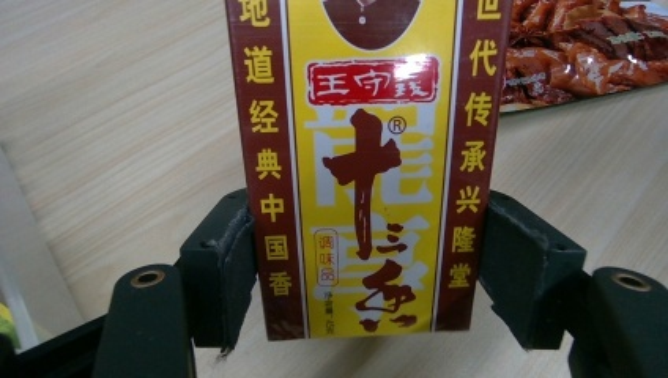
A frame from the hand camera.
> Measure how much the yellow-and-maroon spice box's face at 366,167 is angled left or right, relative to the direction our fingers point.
right by 1°
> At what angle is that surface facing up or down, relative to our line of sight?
down by 16°
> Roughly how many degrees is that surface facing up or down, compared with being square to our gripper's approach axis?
down by 2°
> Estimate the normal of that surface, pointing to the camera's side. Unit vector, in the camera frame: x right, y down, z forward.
(0.02, 0.33, -0.95)
